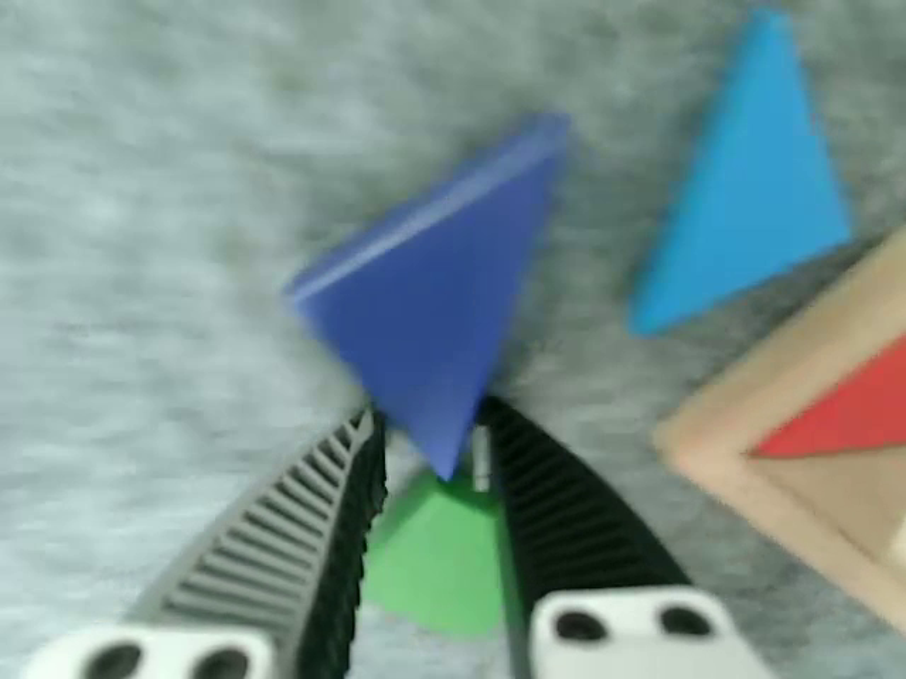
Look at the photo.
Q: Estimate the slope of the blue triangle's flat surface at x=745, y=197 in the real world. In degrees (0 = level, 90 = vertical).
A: 5°.
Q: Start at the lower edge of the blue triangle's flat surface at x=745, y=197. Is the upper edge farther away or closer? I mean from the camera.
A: Closer.
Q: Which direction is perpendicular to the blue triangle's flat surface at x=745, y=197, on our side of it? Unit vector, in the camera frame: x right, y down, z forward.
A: [-0.02, 0.48, -0.88]
